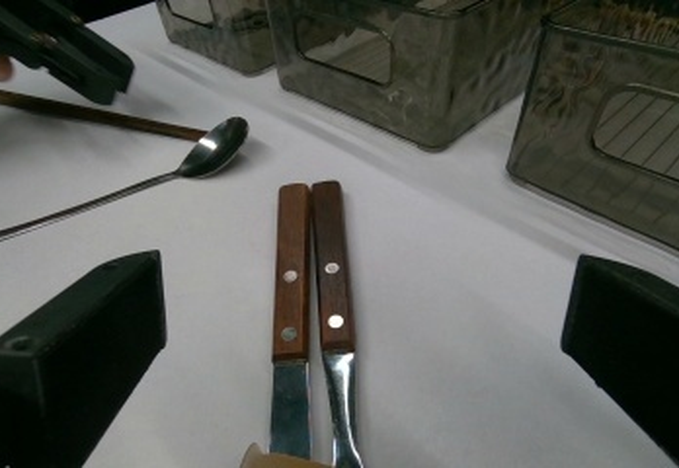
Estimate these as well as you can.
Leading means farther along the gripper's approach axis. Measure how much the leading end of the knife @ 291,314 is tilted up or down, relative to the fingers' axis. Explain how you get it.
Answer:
Ends: upper 292,184; lower 290,459
Axis, lower to upper (right, down, forward): [-0.07, -0.76, 0.65]
Fingers: [-0.05, -0.31, 0.95]
Result: 31 degrees up
